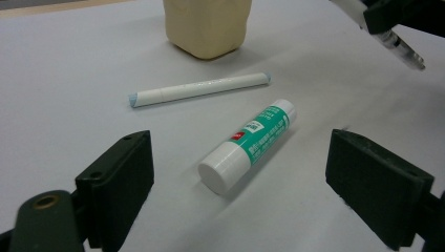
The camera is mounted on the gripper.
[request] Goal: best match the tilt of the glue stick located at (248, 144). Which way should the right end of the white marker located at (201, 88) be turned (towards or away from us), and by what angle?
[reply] Turn it away from us by 18°
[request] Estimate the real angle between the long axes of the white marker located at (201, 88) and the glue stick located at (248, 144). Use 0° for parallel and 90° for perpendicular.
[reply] 25°
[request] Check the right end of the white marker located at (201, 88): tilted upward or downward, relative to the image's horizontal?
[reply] Upward
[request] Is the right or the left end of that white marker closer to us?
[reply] The left end
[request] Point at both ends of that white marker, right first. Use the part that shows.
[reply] (270, 77) and (129, 101)
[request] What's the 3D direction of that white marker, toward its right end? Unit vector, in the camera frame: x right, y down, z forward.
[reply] x=0.91, y=-0.22, z=0.35
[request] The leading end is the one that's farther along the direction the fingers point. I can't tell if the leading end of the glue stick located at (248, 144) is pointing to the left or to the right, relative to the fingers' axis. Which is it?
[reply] To the right
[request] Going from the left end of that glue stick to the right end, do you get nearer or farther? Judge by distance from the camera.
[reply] Farther
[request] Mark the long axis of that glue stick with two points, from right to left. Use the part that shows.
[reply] (292, 104) and (204, 184)
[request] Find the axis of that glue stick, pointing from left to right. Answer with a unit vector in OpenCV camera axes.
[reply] x=0.66, y=-0.50, z=0.56
